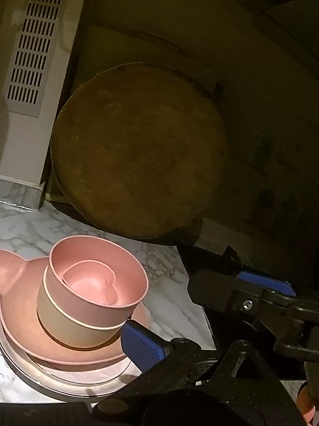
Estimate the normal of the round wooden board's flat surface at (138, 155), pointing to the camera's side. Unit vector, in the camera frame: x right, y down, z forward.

x=0.21, y=0.45, z=-0.87

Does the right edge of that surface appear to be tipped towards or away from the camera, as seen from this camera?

away

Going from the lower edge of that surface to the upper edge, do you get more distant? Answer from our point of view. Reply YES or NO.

NO

